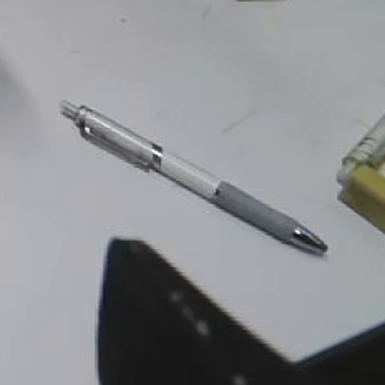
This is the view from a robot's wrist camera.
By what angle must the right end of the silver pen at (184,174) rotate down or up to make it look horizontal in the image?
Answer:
turn it 28 degrees up
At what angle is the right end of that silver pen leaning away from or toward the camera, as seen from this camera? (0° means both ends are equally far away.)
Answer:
9 degrees toward the camera
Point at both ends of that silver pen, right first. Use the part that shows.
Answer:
(326,250) and (59,107)
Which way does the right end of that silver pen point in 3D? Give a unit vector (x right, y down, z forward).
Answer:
[0.87, 0.48, -0.14]
